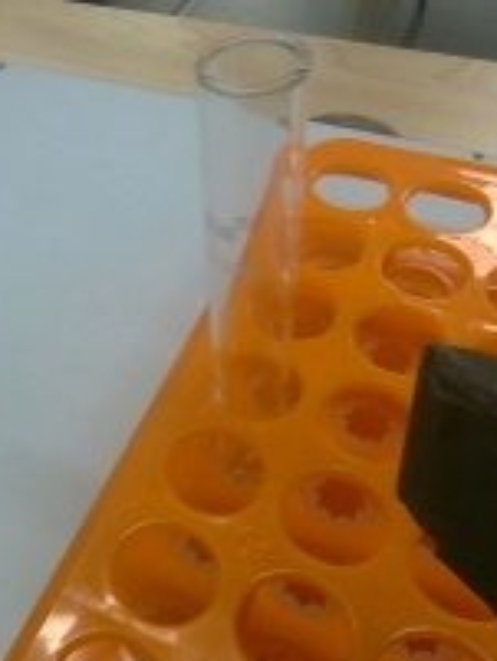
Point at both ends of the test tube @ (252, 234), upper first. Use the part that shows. (255, 34) and (249, 415)
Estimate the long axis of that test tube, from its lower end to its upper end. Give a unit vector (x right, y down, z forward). [0.00, -0.66, -0.76]
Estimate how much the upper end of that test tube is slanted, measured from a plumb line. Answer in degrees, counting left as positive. 5
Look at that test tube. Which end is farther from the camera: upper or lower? lower
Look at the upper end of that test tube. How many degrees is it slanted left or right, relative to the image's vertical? right by 1°
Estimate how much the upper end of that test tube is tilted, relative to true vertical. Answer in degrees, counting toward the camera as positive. 1
